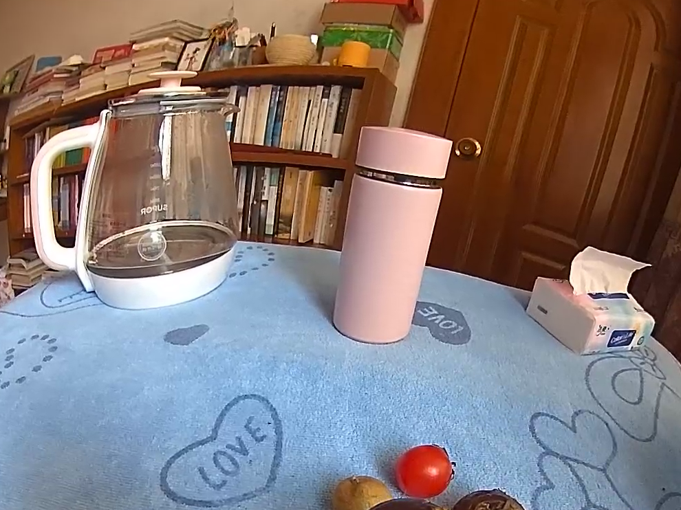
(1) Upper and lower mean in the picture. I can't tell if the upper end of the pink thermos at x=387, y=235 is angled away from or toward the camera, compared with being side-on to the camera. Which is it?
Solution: toward
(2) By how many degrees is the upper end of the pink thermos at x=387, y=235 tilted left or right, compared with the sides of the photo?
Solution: 11° right
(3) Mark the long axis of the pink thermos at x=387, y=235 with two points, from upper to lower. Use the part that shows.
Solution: x=408, y=129 and x=368, y=343
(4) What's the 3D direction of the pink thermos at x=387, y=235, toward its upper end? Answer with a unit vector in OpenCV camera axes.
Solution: x=0.11, y=-0.95, z=-0.30
